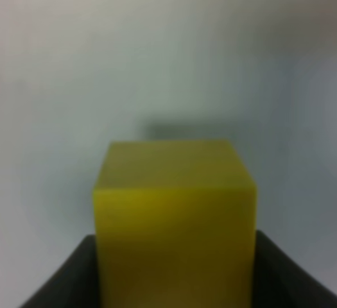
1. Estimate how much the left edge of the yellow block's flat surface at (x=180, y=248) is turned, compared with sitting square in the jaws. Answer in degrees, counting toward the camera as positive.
0
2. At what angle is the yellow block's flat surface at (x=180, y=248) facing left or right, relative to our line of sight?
Right by 4°
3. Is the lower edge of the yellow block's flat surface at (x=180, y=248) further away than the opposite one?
Yep
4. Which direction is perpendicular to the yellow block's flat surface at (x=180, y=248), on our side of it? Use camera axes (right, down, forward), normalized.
x=0.04, y=0.26, z=-0.96
